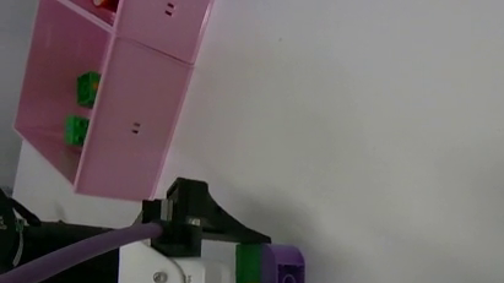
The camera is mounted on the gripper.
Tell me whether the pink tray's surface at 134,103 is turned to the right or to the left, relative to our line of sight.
to the right
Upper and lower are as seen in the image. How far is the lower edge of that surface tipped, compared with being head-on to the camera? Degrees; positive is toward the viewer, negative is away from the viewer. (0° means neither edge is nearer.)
-18
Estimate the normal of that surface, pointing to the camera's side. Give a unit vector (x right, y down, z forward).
(0.55, 0.34, -0.77)
